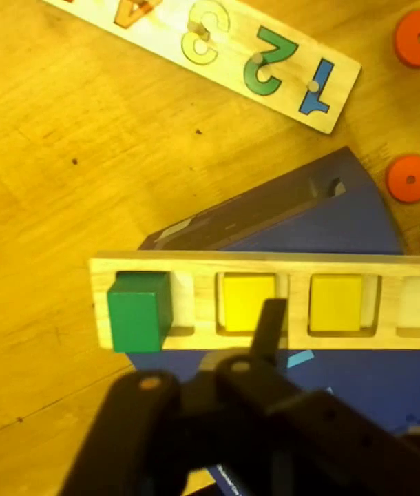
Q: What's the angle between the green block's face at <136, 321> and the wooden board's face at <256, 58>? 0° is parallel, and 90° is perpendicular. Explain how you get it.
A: Normal (right, down, forward): [-0.08, 0.36, -0.93]
Other normal: [-0.12, 0.37, -0.92]
Result: 2 degrees.
